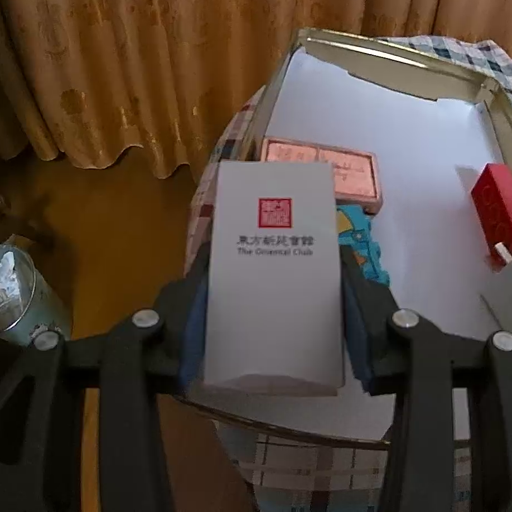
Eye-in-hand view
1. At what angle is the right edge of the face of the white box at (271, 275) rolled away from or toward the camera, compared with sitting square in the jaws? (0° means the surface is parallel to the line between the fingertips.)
0 deg.
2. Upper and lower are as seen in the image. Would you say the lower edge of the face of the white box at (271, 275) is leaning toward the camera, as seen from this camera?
Yes.
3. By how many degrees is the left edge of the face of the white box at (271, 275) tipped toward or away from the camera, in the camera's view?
0 deg.
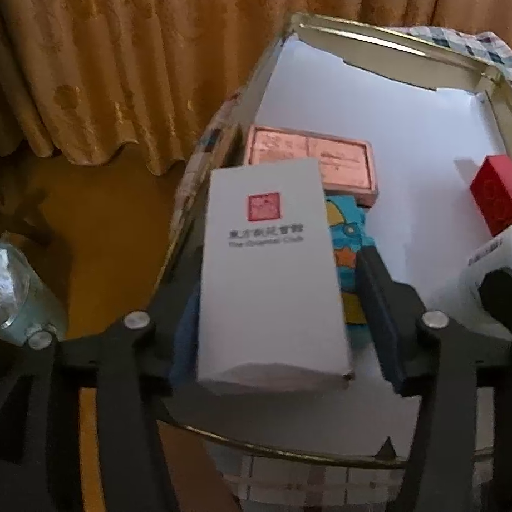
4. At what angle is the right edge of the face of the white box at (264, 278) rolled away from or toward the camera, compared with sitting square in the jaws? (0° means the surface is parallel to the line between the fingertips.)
4 deg toward the camera.
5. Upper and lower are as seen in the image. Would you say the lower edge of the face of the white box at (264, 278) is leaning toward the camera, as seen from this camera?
Yes.
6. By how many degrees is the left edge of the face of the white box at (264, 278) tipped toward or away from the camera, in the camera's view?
7 deg away from the camera.
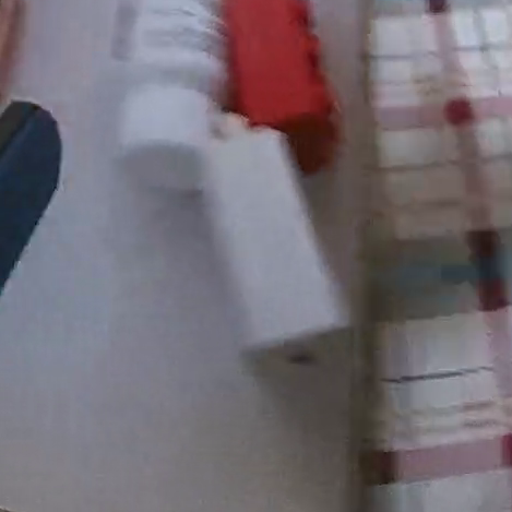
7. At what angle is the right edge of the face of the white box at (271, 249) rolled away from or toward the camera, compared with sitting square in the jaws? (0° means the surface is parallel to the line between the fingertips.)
6 deg toward the camera.
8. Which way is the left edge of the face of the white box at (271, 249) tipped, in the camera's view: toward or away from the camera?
Away from the camera.
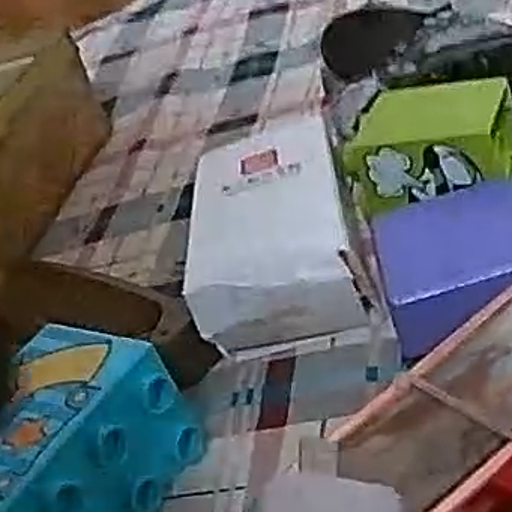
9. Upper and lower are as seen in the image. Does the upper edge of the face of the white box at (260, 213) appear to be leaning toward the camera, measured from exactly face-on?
No.
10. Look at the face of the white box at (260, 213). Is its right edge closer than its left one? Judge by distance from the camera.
Yes.
